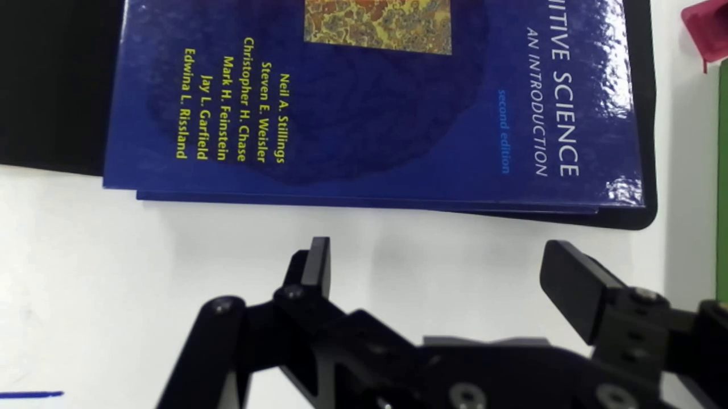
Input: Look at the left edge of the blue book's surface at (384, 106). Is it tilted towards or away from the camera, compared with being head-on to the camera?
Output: Towards the camera.
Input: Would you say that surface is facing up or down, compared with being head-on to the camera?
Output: Up.
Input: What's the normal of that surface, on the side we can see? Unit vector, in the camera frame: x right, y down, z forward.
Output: [0.16, -0.14, -0.98]
